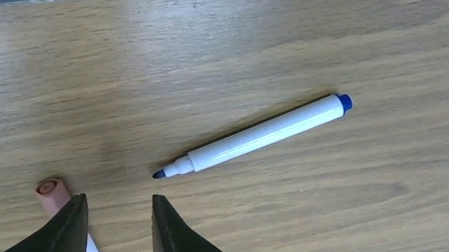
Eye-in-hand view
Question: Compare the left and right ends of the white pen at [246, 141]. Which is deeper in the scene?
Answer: the right end

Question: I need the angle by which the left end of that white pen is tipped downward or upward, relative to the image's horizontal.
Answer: downward by 22°

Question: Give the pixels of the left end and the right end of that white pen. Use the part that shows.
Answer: [153, 177] and [351, 99]

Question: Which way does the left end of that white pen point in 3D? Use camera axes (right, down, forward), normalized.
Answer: x=-0.91, y=0.37, z=-0.17

